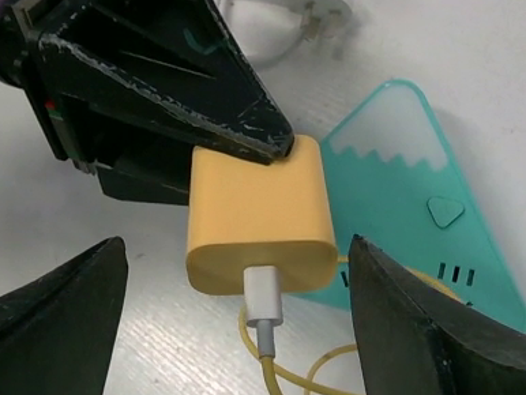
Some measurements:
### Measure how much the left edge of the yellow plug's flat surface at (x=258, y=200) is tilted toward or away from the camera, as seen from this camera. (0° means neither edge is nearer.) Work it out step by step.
Normal (right, down, forward): [-0.01, -0.63, -0.78]
Result: 1° away from the camera

